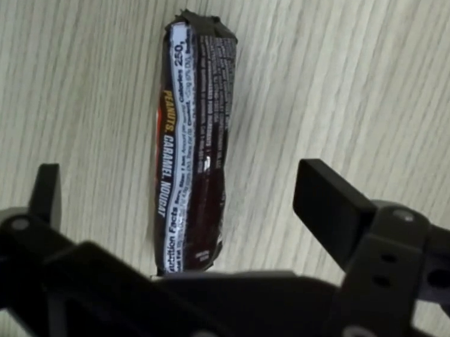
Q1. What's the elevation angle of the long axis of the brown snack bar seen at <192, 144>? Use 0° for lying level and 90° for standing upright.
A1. 1°.

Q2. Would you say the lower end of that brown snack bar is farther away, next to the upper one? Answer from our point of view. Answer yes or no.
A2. Yes.

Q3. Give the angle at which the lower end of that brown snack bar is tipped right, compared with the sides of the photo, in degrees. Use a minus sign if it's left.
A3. -5

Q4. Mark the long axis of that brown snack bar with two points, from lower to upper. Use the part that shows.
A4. <181, 278> and <204, 11>

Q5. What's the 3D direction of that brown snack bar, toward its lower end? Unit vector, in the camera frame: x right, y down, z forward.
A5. [-0.10, 0.97, 0.24]

